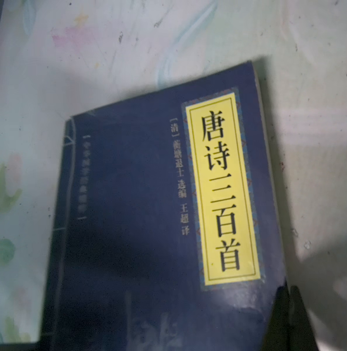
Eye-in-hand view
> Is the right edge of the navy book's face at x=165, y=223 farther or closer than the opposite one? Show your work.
Normal (right, down, forward): x=-0.67, y=-0.15, z=-0.72
Result: Closer.
